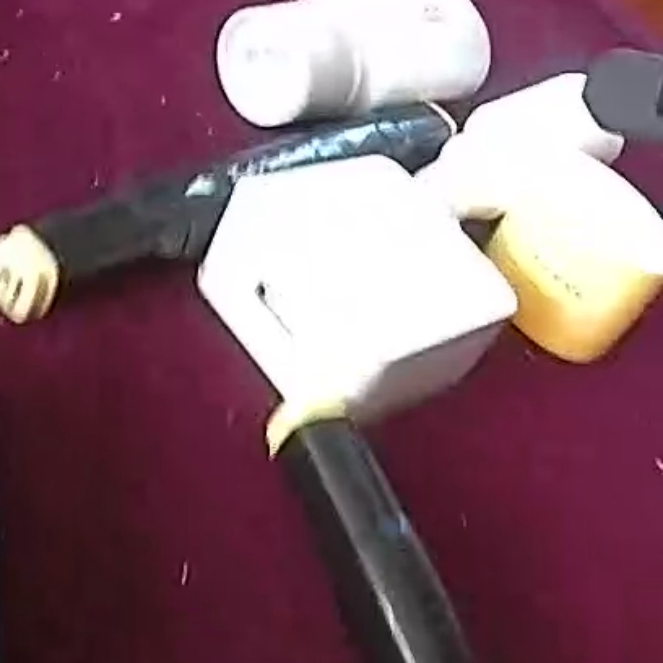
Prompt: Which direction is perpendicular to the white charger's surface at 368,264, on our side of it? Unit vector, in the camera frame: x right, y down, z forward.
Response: (0.44, -0.63, -0.63)

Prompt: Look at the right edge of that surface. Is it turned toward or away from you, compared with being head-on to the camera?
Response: away from me

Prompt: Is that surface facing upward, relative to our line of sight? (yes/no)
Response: yes

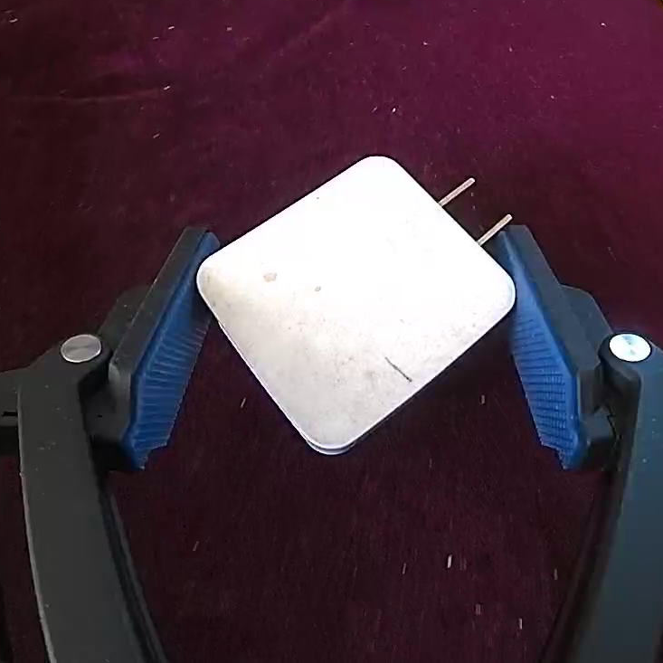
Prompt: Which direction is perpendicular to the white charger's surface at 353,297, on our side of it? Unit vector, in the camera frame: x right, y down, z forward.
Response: (-0.03, -0.22, -0.97)

